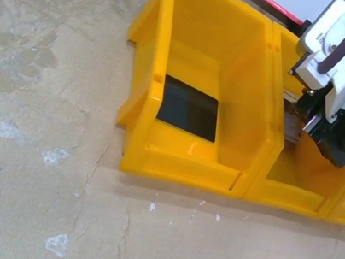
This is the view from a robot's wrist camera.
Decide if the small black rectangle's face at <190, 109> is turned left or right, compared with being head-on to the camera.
right
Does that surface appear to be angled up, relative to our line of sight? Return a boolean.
true
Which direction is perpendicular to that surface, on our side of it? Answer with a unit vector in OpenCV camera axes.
(0.46, -0.39, -0.79)
